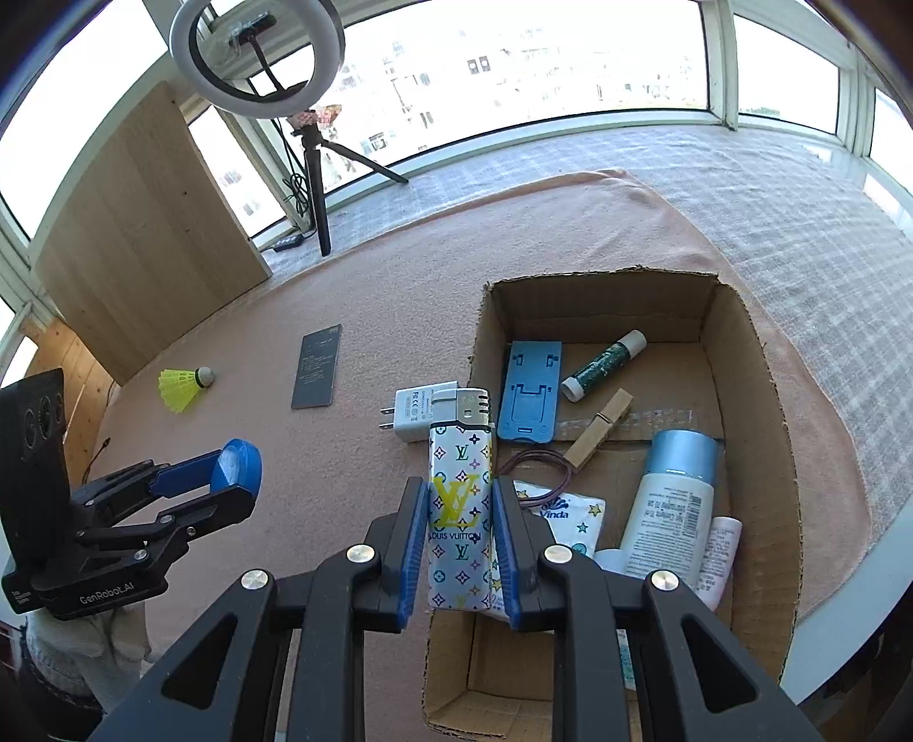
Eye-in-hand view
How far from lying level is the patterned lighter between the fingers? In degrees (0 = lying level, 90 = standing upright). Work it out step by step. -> Ends: upper (461, 388); lower (455, 610)
Axis, lower to upper (right, down, forward): (0.03, -0.94, 0.33)
Up: (-0.29, -0.55, -0.78)
Result: 15 deg
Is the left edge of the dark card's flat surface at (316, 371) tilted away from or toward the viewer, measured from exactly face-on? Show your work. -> Normal (right, down, forward): (-0.29, -0.54, -0.79)
Result: away from the viewer
